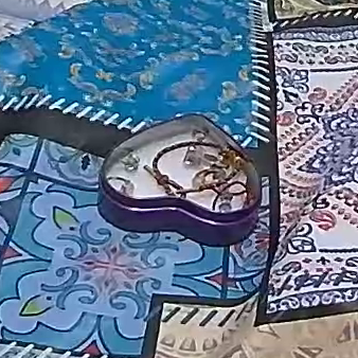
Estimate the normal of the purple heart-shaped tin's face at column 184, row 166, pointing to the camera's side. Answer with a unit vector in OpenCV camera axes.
x=0.04, y=-0.68, z=-0.73
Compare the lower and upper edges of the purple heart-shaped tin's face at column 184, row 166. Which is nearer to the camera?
the lower edge
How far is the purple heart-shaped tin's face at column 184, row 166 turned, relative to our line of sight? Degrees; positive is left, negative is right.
-3
